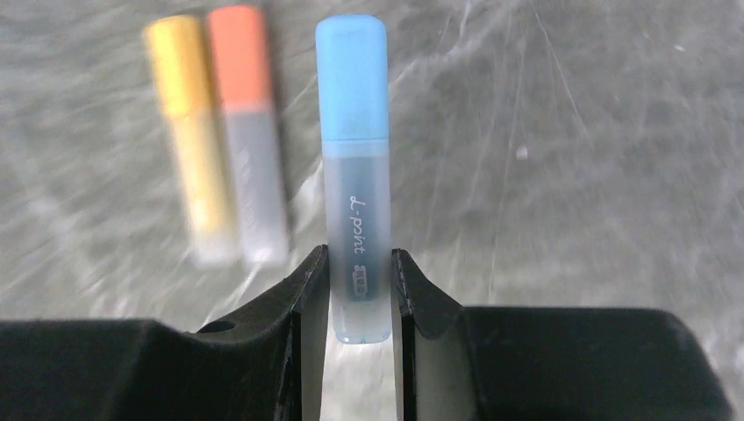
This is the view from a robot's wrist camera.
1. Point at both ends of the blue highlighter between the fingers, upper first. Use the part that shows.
(350, 15) and (363, 343)
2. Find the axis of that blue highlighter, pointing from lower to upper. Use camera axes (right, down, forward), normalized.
(-0.03, -0.96, -0.27)
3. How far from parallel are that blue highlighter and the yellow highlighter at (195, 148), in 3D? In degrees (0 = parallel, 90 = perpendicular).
8°
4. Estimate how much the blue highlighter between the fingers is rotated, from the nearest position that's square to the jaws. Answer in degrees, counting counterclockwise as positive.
1
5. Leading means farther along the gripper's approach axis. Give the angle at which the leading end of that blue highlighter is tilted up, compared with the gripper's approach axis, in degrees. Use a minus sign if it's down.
56
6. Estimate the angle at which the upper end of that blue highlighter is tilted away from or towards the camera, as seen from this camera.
Towards the camera by 14°
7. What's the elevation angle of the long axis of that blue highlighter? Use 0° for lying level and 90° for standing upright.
7°
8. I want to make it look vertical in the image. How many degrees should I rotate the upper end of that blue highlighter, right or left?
Turn it right by 2°
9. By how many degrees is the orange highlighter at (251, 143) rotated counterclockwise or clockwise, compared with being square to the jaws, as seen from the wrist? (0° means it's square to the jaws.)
Counterclockwise by 5°
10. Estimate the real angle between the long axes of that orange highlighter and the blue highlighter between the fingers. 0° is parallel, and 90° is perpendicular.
5°
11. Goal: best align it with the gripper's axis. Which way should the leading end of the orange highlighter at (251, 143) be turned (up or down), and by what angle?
Turn it down by 51°
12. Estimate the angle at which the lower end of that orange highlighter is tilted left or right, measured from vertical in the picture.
Right by 7°
